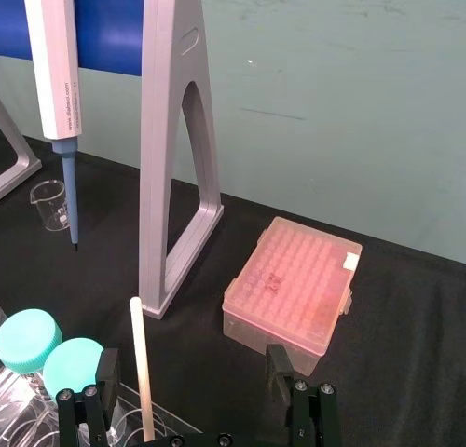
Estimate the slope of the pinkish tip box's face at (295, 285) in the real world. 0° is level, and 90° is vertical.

2°.

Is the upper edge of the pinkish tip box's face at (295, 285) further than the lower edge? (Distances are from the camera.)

Yes.

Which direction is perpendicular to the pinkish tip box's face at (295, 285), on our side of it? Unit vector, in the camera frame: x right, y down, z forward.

x=0.05, y=-0.71, z=-0.71

